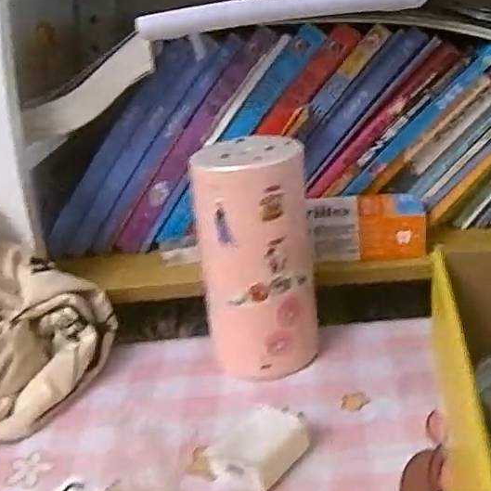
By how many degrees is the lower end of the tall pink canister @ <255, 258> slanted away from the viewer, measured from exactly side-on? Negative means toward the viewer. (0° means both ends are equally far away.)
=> 22
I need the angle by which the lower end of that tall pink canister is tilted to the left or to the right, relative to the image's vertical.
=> 6 degrees to the right
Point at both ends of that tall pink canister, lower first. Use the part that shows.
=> <271, 380> and <246, 136>
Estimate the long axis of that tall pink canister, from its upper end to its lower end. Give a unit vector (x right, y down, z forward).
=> (0.11, 0.93, 0.35)
